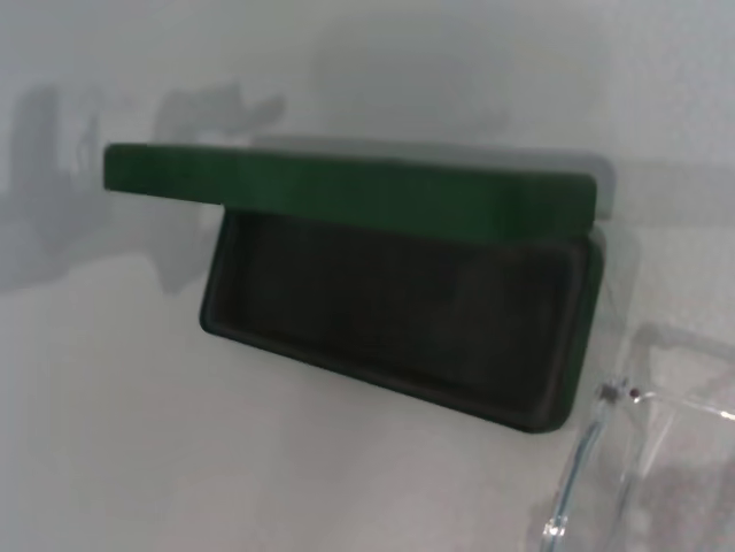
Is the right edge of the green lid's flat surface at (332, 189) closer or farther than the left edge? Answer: closer
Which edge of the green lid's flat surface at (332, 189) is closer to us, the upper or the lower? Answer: lower
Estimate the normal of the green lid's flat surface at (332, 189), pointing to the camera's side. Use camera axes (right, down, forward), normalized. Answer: x=-0.55, y=-0.08, z=-0.83
